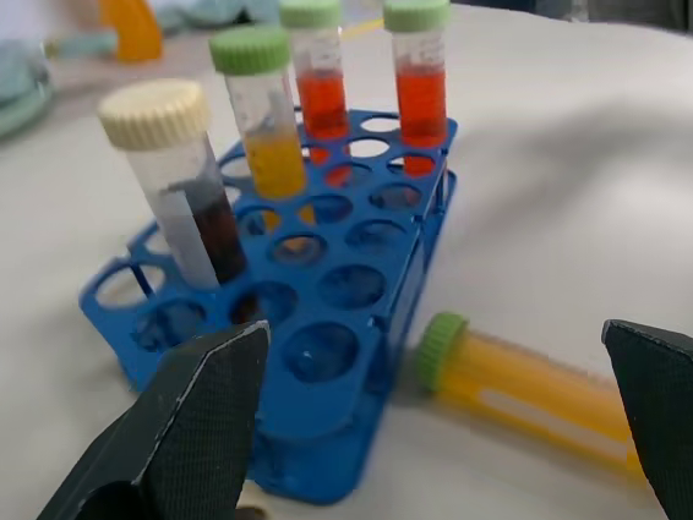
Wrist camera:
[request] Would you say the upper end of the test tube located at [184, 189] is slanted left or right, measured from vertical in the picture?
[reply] left
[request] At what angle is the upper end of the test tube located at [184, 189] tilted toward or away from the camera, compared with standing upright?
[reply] toward by 2°
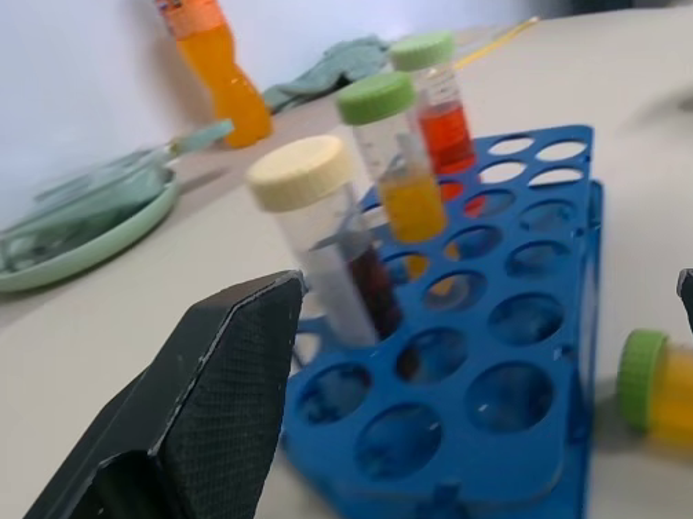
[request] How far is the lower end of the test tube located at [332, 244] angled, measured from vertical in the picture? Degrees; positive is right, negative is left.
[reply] 24
